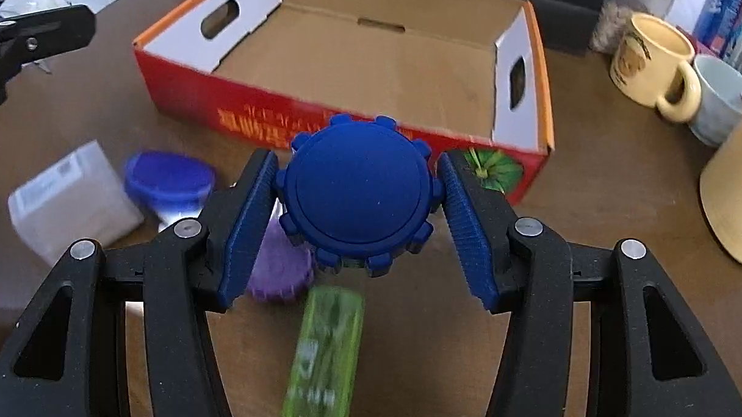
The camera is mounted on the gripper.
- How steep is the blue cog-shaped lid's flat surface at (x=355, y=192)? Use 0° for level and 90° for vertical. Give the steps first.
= Normal (right, down, forward): x=0.05, y=-0.24, z=-0.97
Up: x=0.06, y=-0.52, z=-0.85
Result: 18°
